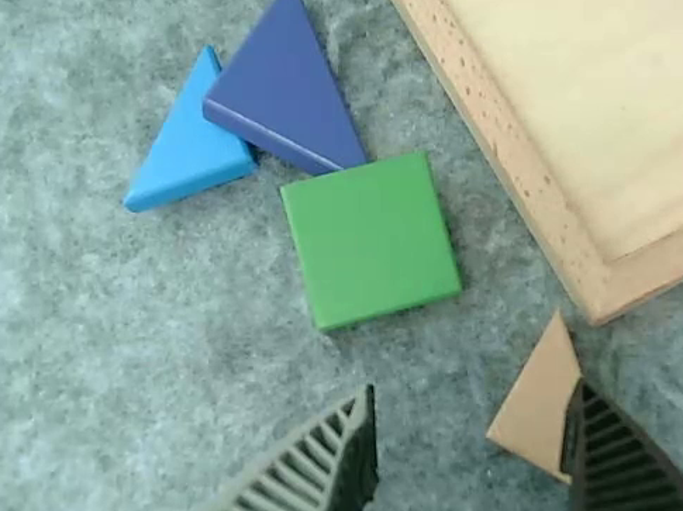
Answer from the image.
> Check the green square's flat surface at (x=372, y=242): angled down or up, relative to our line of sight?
up
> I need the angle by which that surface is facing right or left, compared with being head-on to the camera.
4° left
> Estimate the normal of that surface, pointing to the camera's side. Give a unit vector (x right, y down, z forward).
(-0.12, -0.19, -0.97)
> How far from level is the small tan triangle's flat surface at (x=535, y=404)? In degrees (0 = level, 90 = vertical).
2°
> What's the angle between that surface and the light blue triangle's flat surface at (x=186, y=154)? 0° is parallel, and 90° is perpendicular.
6°
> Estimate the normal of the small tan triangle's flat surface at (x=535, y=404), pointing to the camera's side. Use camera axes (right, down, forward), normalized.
(-0.20, -0.25, -0.95)
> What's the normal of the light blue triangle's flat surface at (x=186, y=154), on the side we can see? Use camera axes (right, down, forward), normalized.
(-0.14, -0.34, -0.93)
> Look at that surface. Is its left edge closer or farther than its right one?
farther
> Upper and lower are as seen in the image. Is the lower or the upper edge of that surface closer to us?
lower
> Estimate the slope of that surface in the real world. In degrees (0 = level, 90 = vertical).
7°
